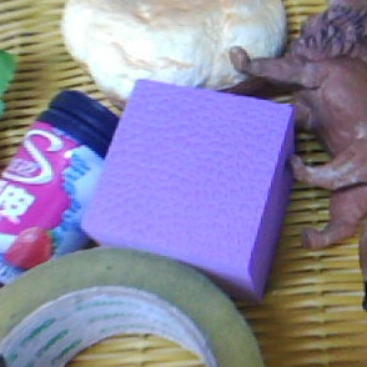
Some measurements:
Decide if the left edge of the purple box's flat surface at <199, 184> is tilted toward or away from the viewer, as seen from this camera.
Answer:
Away
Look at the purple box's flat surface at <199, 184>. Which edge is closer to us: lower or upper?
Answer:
Lower
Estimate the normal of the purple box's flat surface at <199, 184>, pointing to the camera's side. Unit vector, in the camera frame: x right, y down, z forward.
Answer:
(-0.16, -0.37, -0.92)
